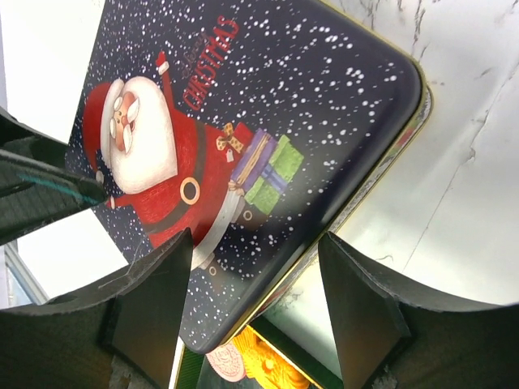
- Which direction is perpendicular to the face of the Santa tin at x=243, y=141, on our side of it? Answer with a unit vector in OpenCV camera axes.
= (-0.55, 0.11, -0.83)
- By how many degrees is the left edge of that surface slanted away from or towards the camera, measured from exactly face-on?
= Away by 36°.
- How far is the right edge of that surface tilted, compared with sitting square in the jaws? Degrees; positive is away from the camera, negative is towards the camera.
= -34
